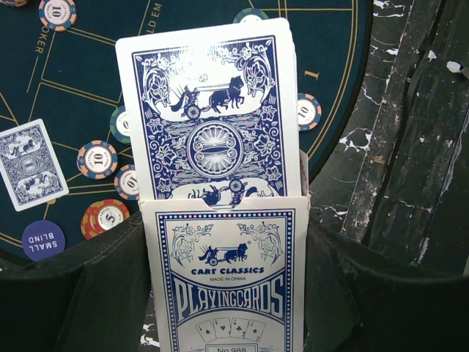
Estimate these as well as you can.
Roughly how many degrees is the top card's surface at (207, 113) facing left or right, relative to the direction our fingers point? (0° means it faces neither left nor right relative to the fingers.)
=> 3 degrees left
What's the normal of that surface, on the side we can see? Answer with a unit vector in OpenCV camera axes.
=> x=-0.02, y=0.16, z=-0.99
